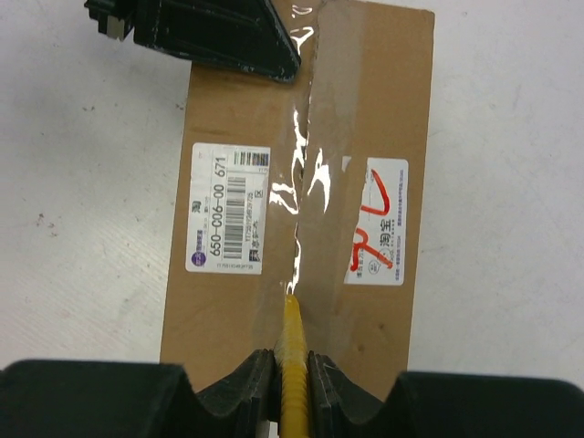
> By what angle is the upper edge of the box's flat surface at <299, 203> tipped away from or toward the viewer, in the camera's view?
Toward by 2 deg
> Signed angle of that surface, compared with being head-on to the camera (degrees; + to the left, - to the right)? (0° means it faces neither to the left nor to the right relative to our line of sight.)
-7
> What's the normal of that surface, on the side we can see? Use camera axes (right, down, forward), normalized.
[0.09, 0.08, -0.99]
